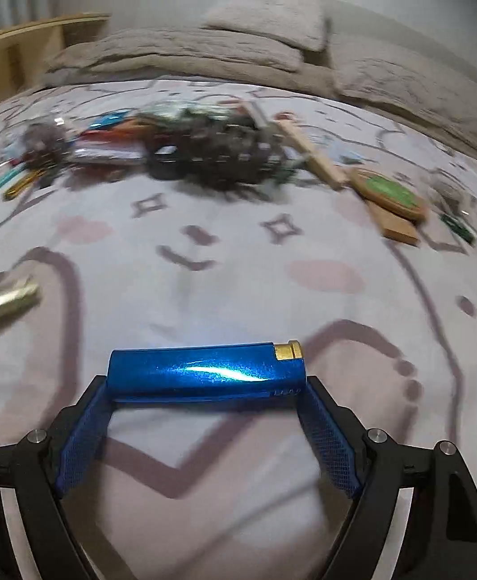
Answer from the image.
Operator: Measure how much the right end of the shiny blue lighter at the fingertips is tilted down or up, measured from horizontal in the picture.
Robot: 3° up.
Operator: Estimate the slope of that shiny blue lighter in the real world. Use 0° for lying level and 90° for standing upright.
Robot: 3°.
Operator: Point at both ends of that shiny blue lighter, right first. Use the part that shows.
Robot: (x=305, y=367) and (x=106, y=377)
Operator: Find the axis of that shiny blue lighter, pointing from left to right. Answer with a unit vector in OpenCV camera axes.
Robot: (0.99, -0.06, 0.10)
